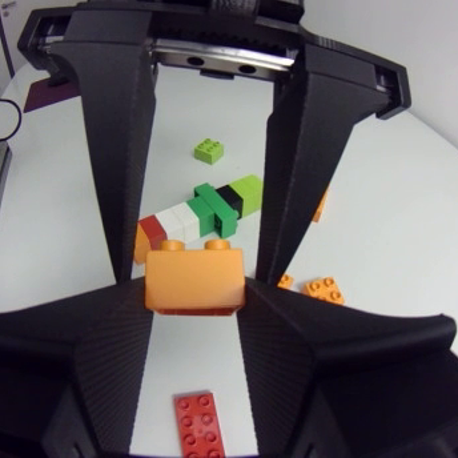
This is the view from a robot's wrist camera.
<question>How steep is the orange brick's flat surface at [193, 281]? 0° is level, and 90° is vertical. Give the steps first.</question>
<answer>Normal (right, down, forward): (0.08, -0.27, -0.96)
Up: (0.04, -0.66, -0.75)
Result: 25 degrees</answer>
